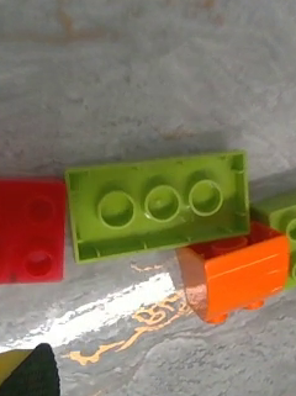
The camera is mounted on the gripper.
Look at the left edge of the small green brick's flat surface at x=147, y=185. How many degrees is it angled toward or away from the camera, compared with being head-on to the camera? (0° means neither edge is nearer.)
13° toward the camera

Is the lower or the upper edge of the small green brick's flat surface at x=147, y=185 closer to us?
The upper edge

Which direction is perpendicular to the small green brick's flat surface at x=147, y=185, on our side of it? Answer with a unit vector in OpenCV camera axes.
[0.22, 0.20, -0.96]

